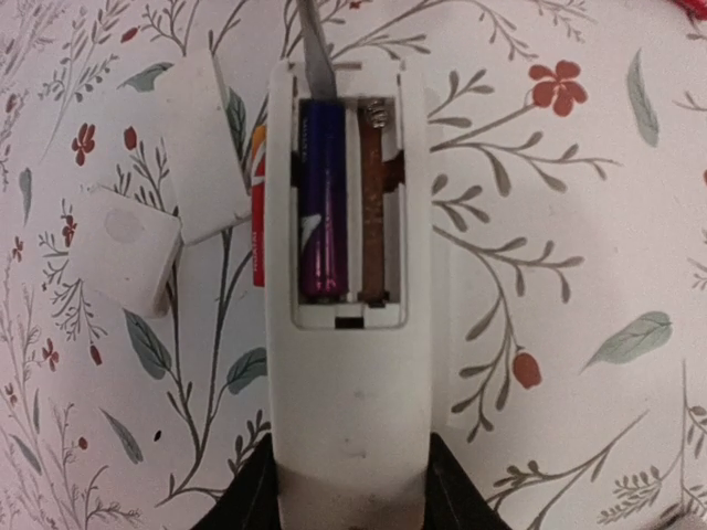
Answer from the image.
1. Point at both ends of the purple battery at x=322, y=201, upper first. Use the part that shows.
x=321, y=101 and x=323, y=300
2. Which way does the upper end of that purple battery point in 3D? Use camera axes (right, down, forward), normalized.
[-0.02, -1.00, 0.01]
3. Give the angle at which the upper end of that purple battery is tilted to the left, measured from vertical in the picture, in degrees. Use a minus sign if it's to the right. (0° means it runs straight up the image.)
1
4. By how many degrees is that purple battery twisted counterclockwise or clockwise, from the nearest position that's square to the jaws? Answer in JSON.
{"direction": "CCW", "degrees": 1}
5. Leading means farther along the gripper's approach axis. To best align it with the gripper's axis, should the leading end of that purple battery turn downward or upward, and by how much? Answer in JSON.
{"turn": "down", "degrees": 63}
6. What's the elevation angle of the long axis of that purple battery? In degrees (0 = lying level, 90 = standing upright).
2 degrees
